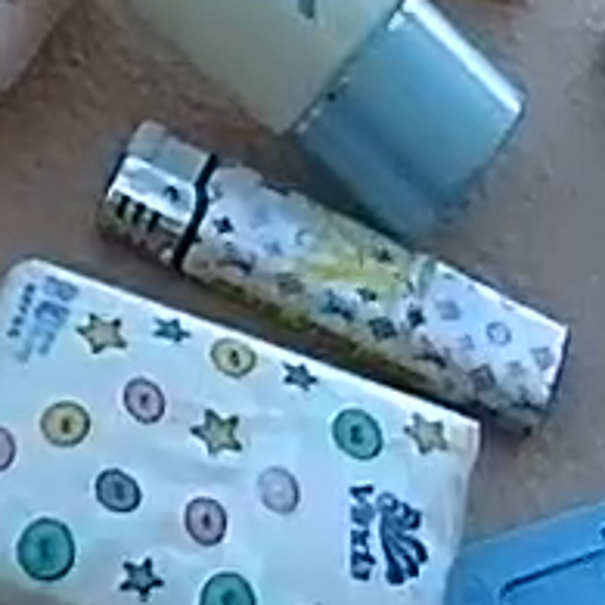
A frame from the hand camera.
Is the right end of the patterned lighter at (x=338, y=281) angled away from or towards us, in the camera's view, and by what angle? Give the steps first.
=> Ends: right (x=559, y=392); left (x=115, y=173)
Axis, left to right (right, down, forward): x=0.90, y=0.44, z=0.03
Result: away by 2°
